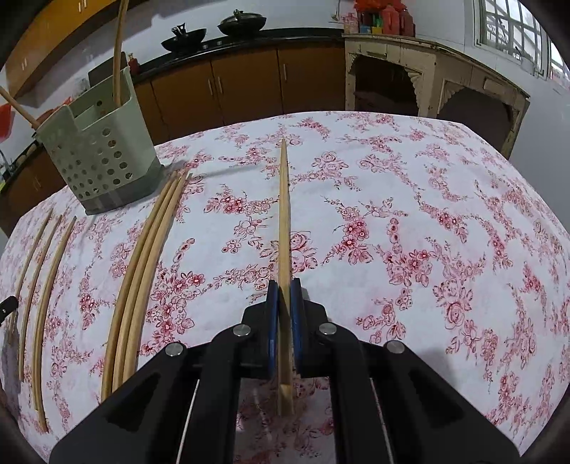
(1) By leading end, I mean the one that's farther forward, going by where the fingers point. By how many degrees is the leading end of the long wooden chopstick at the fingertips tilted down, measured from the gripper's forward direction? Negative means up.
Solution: -35
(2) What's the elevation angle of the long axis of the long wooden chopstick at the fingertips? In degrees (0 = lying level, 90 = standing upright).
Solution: 0°
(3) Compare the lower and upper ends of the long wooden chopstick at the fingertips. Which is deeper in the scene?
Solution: Upper
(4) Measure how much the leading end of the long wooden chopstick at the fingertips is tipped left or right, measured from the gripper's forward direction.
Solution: 0°
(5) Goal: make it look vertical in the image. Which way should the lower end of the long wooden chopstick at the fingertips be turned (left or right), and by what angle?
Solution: 0°
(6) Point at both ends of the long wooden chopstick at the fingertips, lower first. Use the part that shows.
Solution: <285, 416> and <284, 139>
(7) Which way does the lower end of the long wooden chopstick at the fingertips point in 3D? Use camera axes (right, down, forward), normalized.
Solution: [0.00, 0.76, -0.65]
